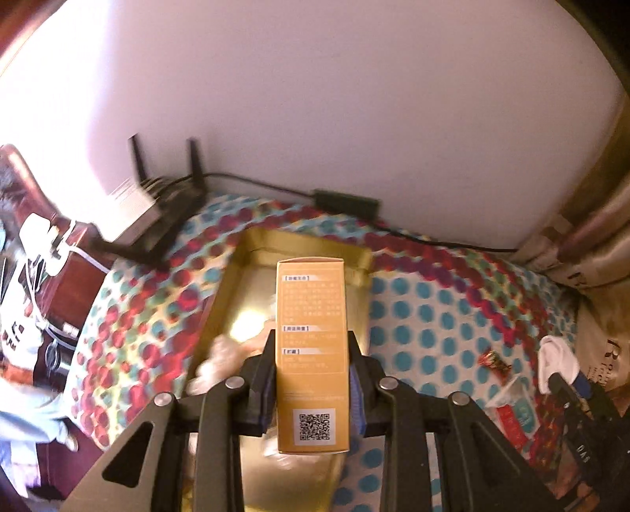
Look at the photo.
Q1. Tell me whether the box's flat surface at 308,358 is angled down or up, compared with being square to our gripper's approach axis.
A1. up

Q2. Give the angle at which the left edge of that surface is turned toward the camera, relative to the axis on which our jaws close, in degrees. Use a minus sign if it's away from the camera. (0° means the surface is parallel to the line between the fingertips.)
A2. -1

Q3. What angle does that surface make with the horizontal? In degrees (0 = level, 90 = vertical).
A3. 11°

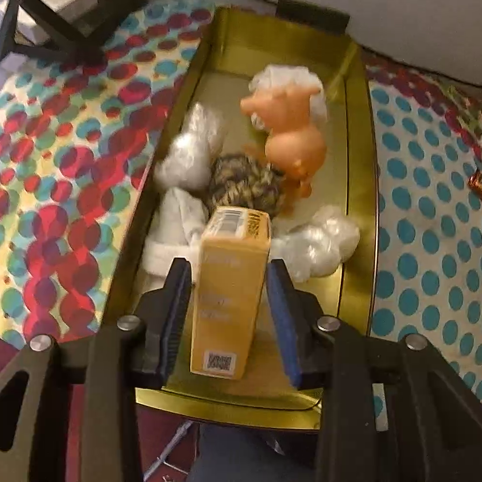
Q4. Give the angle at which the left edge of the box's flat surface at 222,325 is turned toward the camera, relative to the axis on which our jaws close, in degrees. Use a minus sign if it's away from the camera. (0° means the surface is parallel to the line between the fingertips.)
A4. -1

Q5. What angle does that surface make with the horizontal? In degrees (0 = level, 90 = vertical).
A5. 31°

